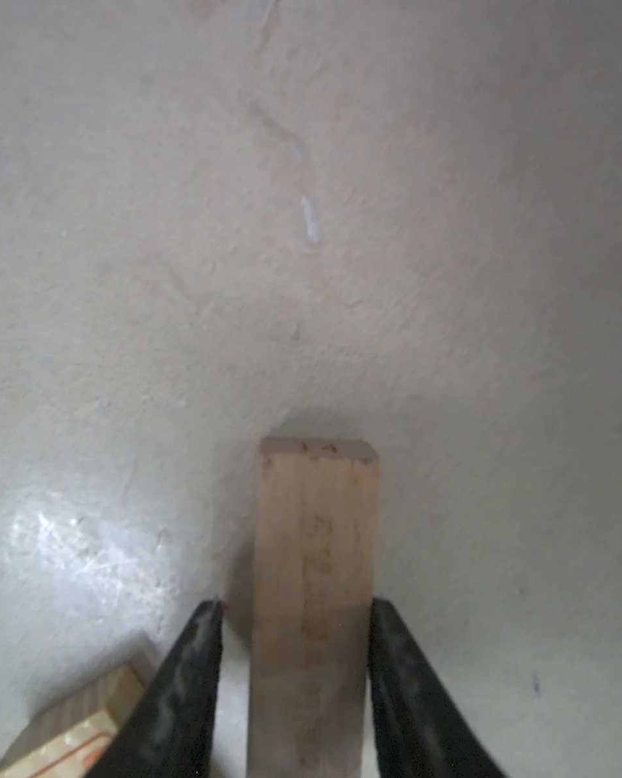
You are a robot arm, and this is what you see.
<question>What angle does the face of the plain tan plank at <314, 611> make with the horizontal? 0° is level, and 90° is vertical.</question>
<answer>4 deg.</answer>
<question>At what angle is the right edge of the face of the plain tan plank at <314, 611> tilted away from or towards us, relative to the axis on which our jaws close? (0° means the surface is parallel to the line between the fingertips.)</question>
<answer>4 deg away.</answer>
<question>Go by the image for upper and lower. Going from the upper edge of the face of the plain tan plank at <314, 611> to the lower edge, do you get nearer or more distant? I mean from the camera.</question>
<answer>More distant.</answer>
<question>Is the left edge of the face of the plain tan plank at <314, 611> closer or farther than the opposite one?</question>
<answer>Closer.</answer>
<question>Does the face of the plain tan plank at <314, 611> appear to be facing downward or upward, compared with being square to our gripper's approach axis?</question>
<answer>Up.</answer>
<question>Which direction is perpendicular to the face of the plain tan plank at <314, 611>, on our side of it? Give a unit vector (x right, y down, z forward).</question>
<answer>[0.12, 0.08, -0.99]</answer>
